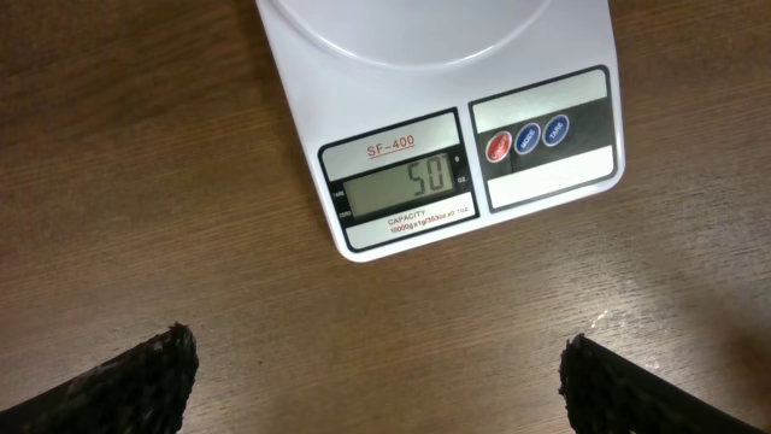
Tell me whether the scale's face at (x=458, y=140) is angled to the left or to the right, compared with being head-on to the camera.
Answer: Right
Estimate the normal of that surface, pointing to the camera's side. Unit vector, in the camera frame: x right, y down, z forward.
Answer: (0.08, 0.27, -0.96)
